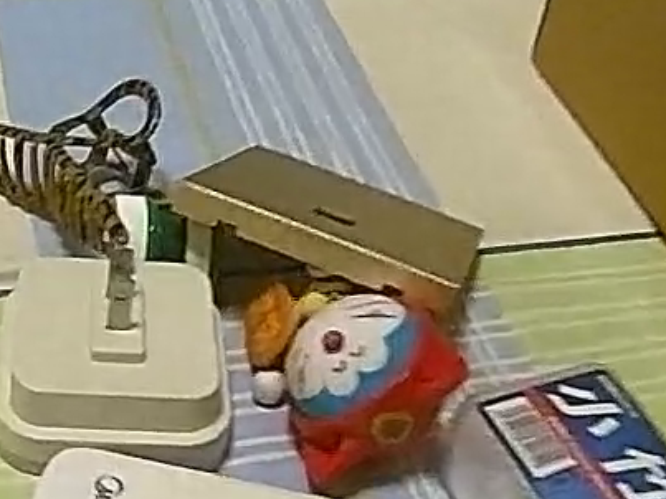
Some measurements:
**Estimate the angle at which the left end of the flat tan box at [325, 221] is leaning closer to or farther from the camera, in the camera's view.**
6° farther.

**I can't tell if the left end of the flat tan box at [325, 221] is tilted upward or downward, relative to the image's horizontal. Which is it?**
Up.

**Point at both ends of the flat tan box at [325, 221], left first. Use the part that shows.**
[175, 166] and [474, 277]

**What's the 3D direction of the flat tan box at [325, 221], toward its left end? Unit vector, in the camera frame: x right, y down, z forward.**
[-0.93, -0.35, 0.09]

